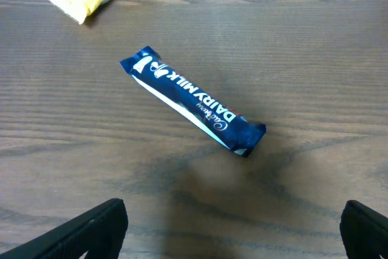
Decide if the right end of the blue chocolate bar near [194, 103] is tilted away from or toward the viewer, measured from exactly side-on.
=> toward
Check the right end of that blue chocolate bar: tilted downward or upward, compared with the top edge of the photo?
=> down
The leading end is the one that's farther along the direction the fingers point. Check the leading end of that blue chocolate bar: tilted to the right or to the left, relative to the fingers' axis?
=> left
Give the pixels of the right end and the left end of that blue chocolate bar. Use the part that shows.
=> [254, 148] and [126, 53]
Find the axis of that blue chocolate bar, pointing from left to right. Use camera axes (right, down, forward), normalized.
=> x=0.73, y=0.58, z=-0.36
